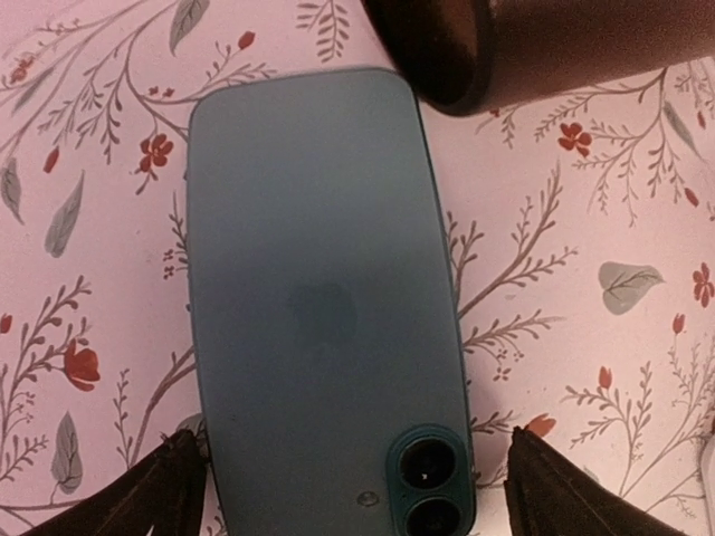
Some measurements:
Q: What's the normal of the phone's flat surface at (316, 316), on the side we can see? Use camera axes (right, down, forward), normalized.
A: x=0.01, y=-0.16, z=-0.99
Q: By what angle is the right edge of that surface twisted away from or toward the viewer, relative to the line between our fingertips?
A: 0°.
